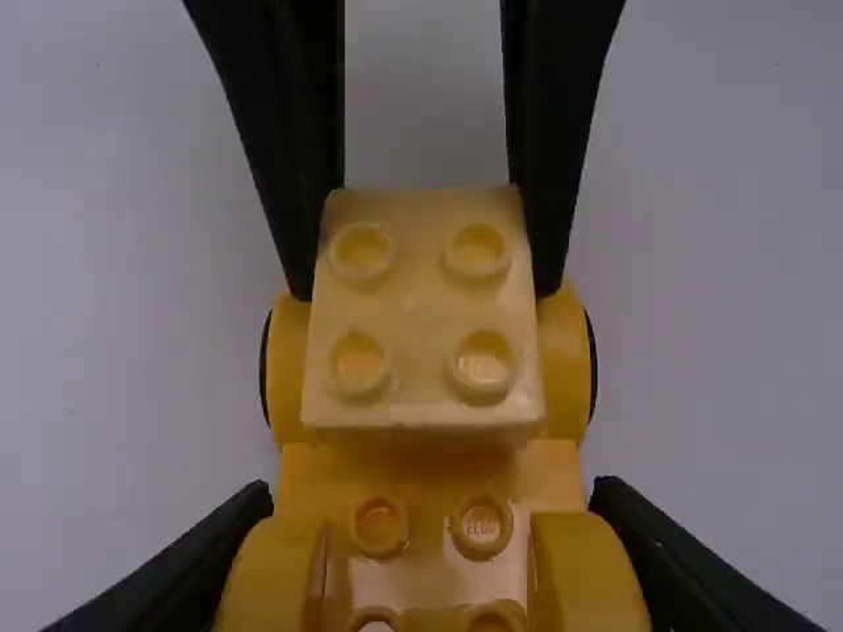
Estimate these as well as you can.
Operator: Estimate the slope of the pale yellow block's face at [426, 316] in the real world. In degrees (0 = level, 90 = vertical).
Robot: 10°
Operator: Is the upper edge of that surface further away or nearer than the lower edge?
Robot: further away
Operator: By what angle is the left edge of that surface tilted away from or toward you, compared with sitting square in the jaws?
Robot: 4° away from me
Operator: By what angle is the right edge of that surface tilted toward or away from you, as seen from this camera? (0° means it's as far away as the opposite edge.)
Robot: 5° toward me
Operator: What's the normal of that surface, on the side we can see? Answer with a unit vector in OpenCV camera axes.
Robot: x=-0.09, y=-0.43, z=-0.90
